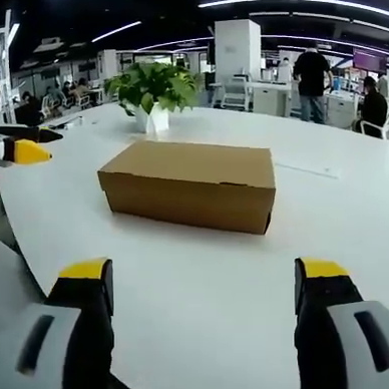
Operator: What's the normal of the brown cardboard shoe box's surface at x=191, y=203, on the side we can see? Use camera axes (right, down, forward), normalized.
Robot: [-0.27, 0.57, -0.78]
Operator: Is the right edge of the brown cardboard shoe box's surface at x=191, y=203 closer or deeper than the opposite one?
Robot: Closer.
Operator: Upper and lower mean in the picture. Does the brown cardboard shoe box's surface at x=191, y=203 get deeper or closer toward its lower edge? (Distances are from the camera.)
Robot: Deeper.
